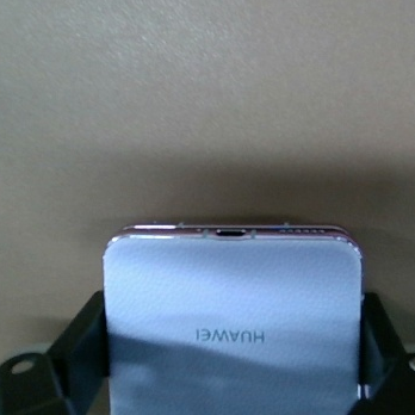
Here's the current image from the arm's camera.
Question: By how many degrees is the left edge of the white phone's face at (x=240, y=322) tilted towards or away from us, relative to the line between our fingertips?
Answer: 1 deg away

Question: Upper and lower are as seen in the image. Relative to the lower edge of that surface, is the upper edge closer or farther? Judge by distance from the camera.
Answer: closer

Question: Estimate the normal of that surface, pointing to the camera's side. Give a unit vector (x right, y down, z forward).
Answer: (-0.13, 0.23, -0.96)

